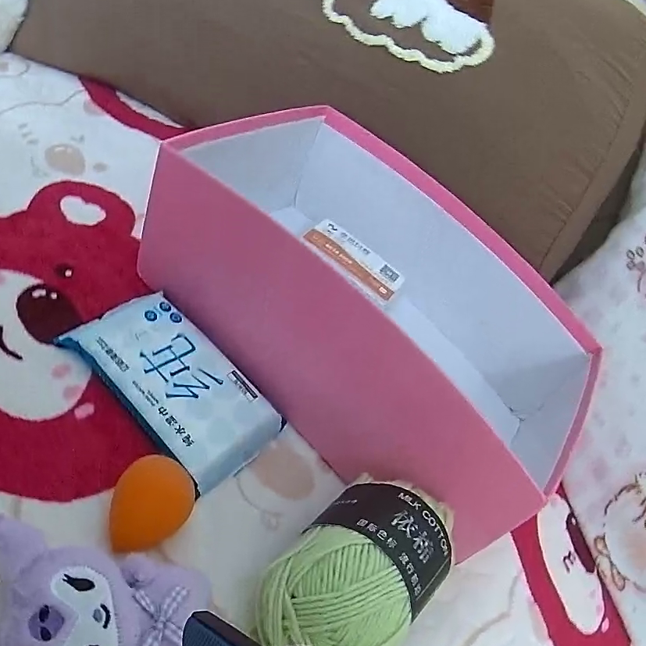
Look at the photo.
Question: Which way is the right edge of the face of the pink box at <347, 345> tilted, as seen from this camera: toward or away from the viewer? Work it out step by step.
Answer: Normal (right, down, forward): [-0.53, 0.37, -0.76]
Result: toward the viewer

